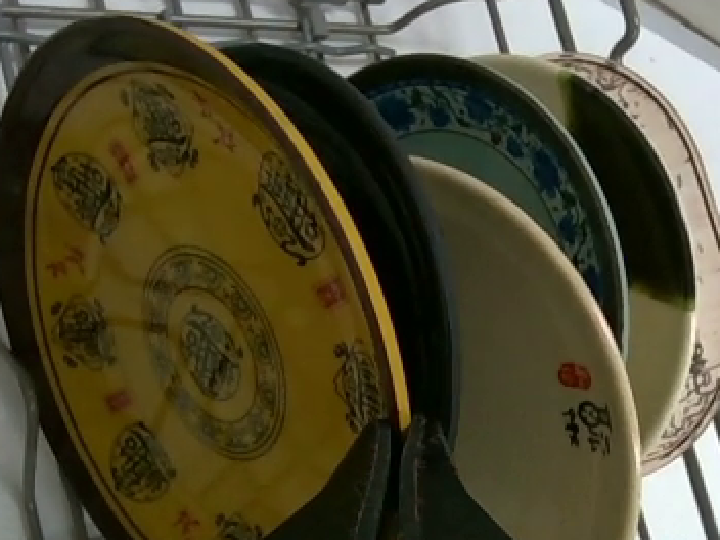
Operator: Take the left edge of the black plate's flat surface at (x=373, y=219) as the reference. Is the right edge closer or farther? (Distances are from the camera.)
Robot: Closer.
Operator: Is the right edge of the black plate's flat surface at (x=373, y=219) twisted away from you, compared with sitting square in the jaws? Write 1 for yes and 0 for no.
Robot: 0
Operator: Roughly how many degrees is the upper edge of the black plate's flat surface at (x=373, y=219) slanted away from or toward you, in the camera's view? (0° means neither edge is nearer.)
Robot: Away by 6 deg.
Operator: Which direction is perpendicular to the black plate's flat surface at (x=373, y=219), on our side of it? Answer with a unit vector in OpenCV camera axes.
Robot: [-0.49, -0.03, -0.87]
